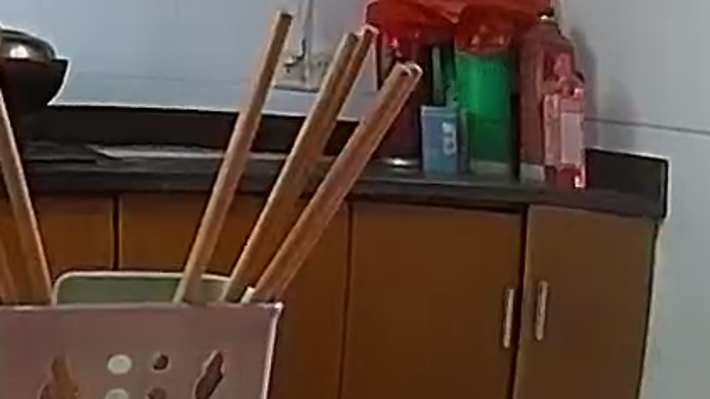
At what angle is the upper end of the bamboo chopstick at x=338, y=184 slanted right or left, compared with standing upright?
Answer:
30° right.
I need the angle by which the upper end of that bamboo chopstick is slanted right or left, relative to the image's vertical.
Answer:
32° right.
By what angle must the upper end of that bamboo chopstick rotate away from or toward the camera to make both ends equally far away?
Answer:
Turn it 8° away from the camera.
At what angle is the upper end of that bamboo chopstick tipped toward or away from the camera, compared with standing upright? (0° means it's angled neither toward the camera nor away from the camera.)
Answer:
7° toward the camera.
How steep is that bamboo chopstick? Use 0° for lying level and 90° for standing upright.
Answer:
59°.
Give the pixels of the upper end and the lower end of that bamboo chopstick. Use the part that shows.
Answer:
x=411, y=62 and x=260, y=304
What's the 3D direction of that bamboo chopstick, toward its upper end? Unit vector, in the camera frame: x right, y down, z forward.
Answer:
(0.56, -0.81, -0.15)
